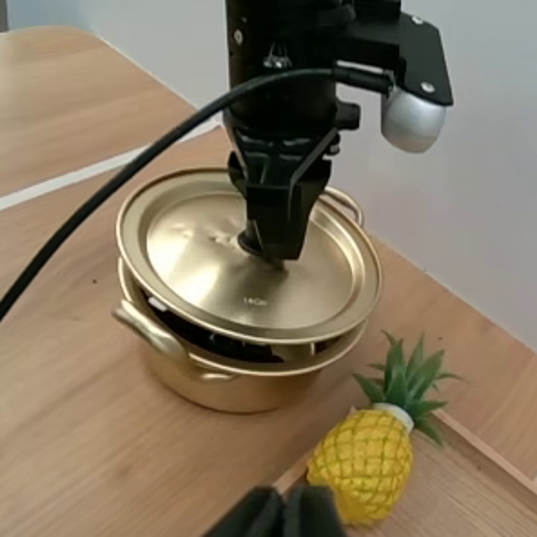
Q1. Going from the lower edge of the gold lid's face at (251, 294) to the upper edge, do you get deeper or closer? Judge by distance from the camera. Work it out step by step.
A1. Normal (right, down, forward): x=0.32, y=-0.70, z=-0.64
Result: deeper

